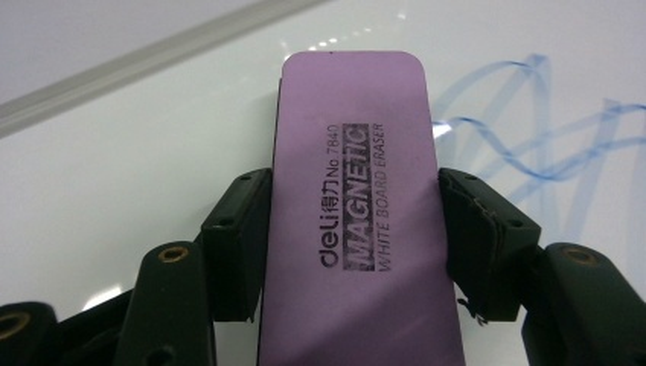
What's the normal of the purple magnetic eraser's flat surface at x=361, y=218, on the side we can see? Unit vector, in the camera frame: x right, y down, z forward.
x=0.01, y=-0.38, z=-0.92
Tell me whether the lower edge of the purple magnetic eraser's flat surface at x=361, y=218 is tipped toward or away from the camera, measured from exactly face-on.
Toward
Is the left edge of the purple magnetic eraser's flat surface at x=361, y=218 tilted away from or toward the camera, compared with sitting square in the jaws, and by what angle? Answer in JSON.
{"direction": "toward", "degrees": 1}
